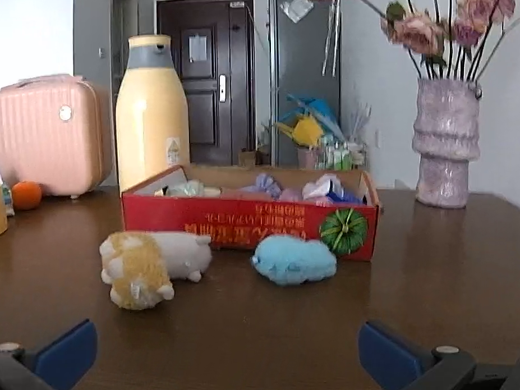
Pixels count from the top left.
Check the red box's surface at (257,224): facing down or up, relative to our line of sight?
down
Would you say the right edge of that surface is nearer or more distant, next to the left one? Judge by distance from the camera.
nearer
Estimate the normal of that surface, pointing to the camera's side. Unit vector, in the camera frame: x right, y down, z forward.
[-0.17, 0.27, -0.95]
